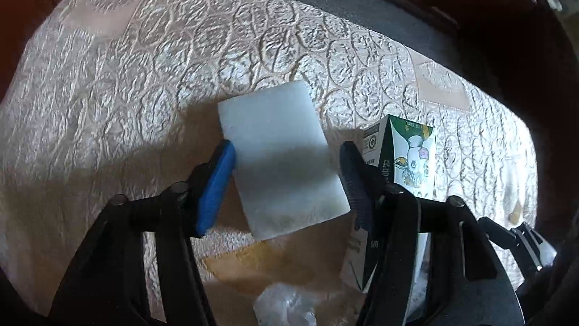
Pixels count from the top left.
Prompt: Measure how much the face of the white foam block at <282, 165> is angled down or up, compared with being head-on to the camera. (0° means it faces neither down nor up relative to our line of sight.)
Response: 1° up

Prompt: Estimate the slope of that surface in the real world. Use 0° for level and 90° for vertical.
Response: 8°

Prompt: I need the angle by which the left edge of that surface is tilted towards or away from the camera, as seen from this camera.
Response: 4° towards

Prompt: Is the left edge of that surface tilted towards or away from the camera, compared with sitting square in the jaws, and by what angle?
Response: 4° towards

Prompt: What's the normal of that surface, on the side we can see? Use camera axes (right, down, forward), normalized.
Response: (0.10, -0.03, -0.99)

